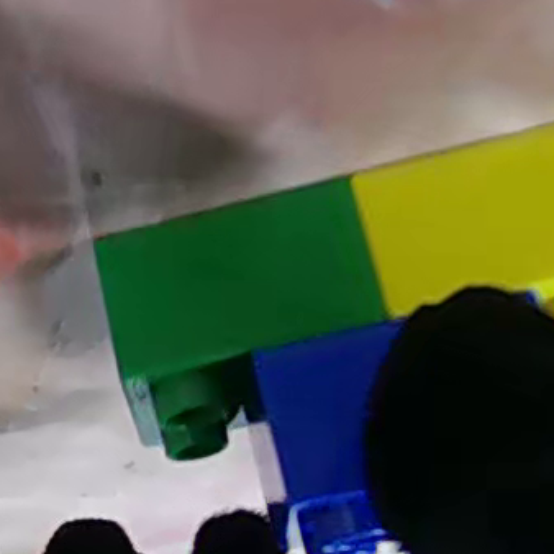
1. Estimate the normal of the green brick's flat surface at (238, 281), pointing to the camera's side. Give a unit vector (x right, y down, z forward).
x=0.04, y=-0.34, z=-0.94
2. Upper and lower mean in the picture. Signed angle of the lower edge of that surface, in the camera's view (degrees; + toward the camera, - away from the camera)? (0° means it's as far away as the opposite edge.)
20
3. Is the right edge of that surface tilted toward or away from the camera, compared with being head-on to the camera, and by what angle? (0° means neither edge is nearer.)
0 deg
